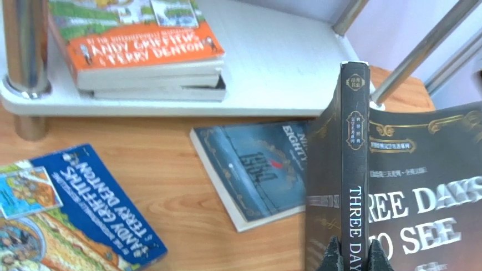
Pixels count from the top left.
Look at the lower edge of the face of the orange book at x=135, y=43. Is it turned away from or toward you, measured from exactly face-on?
Toward.
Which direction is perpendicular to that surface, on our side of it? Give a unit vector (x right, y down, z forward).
(0.18, -0.50, -0.85)
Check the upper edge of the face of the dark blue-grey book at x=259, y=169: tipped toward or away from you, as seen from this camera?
Away.
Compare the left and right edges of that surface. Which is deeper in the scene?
Right.
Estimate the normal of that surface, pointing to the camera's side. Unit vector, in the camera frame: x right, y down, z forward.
(0.33, -0.66, -0.68)
